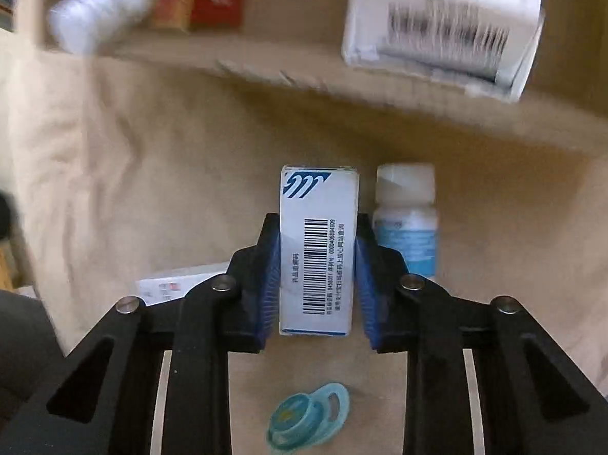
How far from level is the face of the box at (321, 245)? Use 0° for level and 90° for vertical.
6 deg
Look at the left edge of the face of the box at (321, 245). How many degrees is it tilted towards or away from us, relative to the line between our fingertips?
6 deg away
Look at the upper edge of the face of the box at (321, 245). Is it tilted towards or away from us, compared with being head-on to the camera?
towards
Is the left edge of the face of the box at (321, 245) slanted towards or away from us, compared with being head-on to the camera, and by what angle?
4 deg away
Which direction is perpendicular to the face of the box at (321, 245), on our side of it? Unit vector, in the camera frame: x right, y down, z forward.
[-0.13, 0.09, -0.99]
